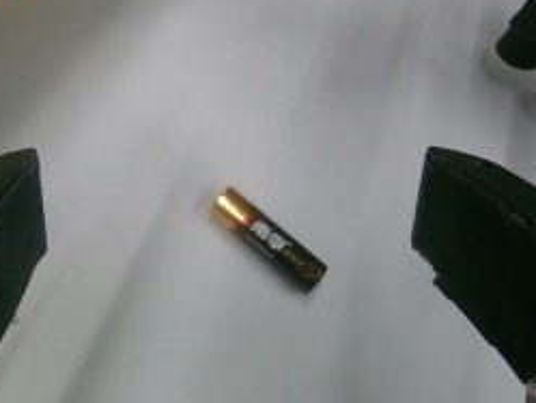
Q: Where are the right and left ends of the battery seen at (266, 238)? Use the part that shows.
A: (317, 282) and (218, 196)
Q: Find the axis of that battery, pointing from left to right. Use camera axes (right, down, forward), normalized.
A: x=0.76, y=0.65, z=0.01
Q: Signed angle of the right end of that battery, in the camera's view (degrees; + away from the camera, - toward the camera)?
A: 3
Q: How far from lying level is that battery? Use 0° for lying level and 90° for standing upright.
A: 1°
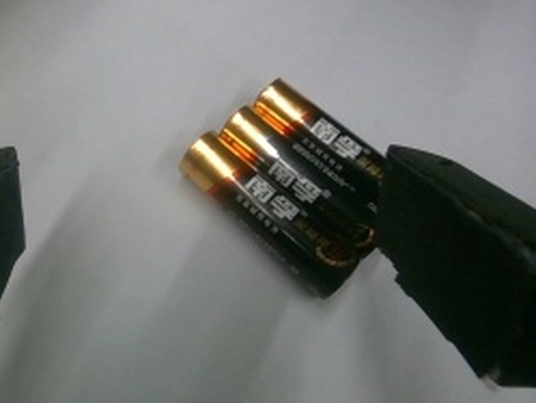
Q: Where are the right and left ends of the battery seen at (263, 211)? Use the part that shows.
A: (342, 284) and (193, 145)
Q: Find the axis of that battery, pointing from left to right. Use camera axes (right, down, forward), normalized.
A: x=0.73, y=0.68, z=-0.11
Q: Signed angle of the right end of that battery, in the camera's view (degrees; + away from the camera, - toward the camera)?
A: -6
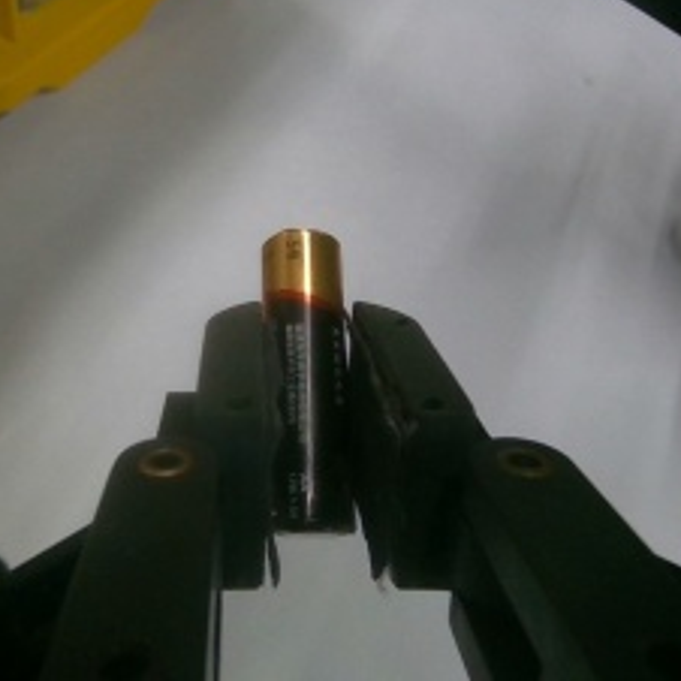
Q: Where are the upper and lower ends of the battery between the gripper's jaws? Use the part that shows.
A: (303, 229) and (313, 531)
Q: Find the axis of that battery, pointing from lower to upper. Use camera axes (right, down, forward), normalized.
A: x=-0.04, y=-0.98, z=0.20
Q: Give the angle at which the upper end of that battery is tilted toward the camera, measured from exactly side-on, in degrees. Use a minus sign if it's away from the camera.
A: -9
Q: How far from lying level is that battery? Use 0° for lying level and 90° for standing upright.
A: 11°
